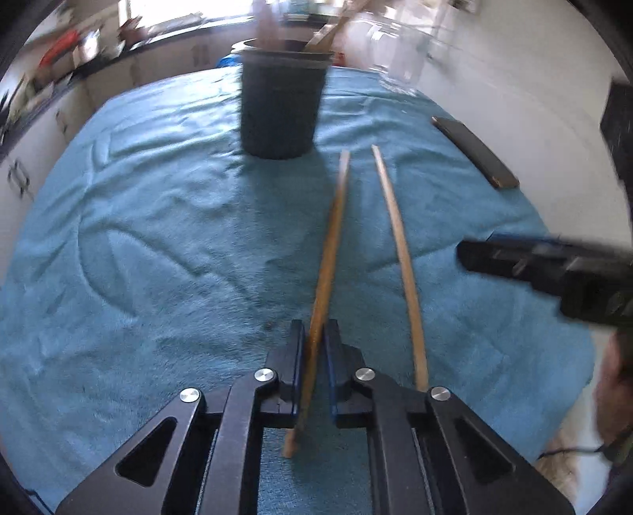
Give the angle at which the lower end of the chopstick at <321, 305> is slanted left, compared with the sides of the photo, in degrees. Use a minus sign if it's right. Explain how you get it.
Ends: lower <293, 458>; upper <346, 149>
Result: 10

